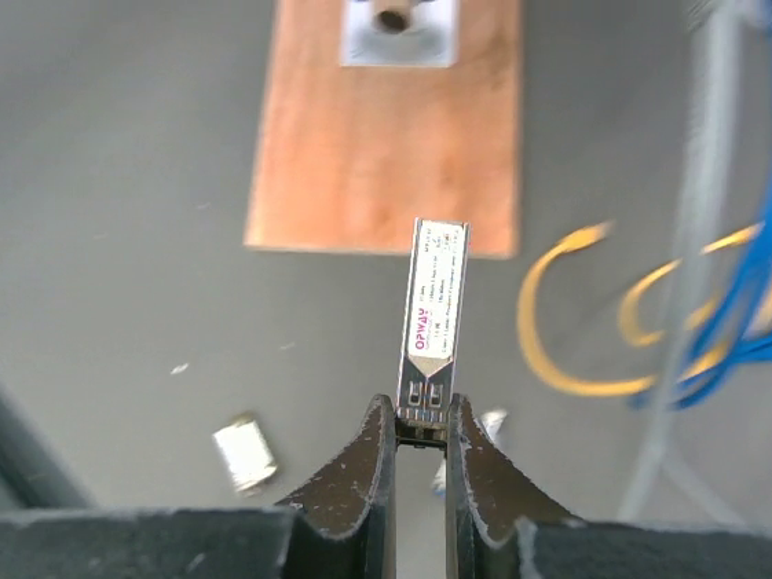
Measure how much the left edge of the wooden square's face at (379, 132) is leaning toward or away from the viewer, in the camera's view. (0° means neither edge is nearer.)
away by 9 deg
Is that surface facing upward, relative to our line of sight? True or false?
true
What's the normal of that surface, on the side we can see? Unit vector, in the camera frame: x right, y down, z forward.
(-0.13, -0.27, -0.95)
